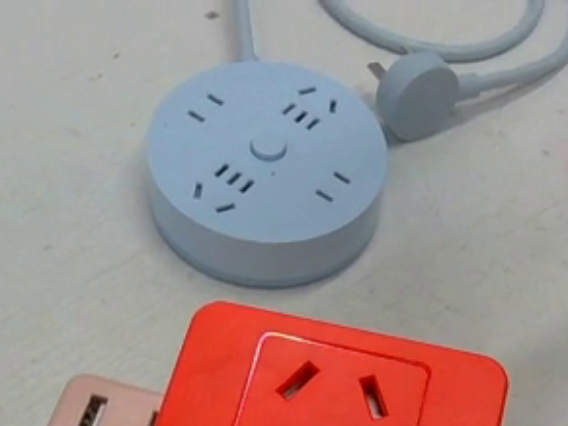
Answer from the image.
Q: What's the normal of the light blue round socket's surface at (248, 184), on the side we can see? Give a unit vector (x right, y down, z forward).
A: (0.05, -0.66, -0.75)
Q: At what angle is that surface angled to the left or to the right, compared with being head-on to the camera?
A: 1 degree to the right.
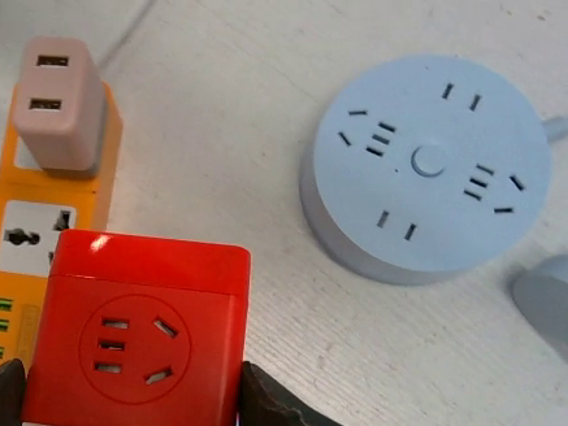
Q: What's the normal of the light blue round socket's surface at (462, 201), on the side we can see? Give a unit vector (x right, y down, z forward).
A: (0.14, -0.31, -0.94)
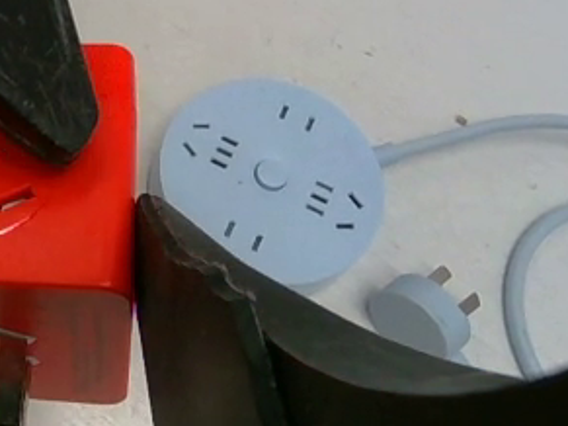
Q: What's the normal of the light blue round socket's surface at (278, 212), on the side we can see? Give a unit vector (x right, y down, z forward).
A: (0.30, -0.37, -0.88)
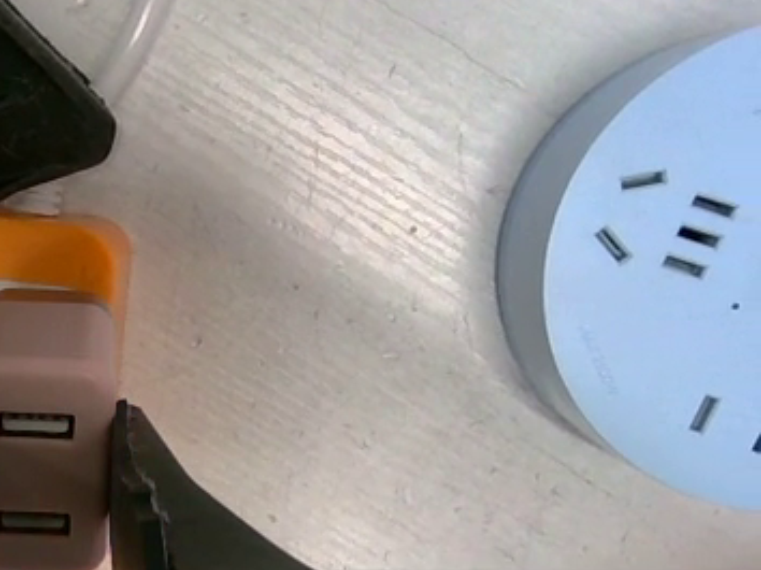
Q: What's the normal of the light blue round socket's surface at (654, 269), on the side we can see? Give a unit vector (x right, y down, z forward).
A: (0.17, 0.11, -0.98)
